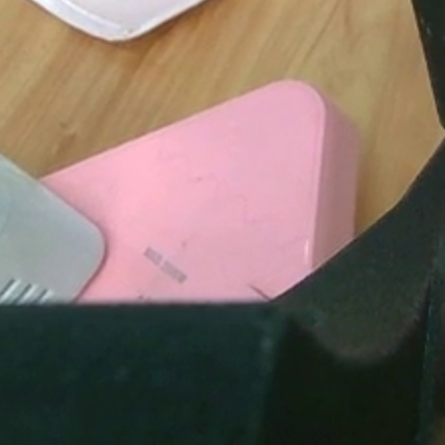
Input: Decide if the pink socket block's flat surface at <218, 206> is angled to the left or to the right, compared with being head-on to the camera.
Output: Left
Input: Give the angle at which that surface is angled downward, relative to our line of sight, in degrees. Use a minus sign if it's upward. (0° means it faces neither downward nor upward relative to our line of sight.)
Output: -19
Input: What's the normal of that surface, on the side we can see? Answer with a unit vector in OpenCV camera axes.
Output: (-0.42, -0.28, -0.86)
